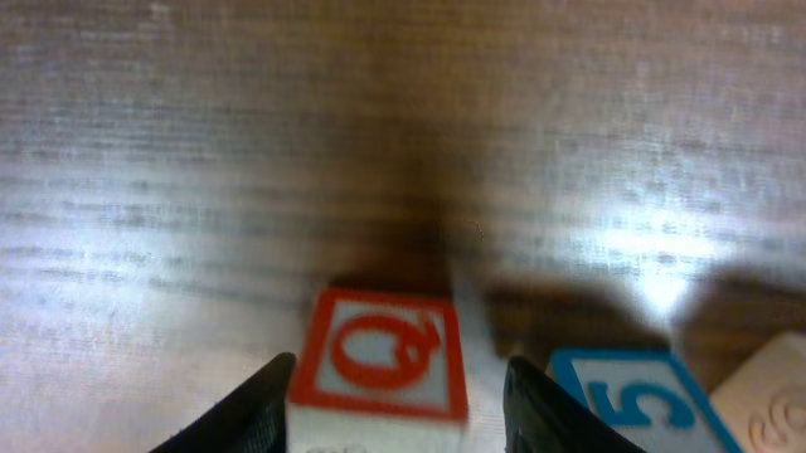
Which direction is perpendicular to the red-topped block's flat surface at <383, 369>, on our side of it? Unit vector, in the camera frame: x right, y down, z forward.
x=0.09, y=-0.80, z=-0.60

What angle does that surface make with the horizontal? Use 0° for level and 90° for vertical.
84 deg

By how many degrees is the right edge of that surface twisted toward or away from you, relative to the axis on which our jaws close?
5 deg away from me

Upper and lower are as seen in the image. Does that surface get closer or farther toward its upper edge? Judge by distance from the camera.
farther

